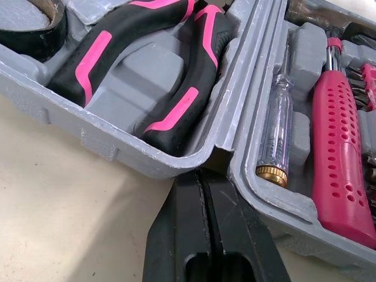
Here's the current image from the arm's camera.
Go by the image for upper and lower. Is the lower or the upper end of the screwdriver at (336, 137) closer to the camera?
the lower end
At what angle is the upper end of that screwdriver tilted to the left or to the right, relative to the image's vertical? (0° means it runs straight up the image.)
to the left by 4°
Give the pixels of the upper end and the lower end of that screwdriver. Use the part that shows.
(328, 28) and (342, 244)
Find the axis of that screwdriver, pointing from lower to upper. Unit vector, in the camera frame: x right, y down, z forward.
x=0.31, y=-0.69, z=0.65
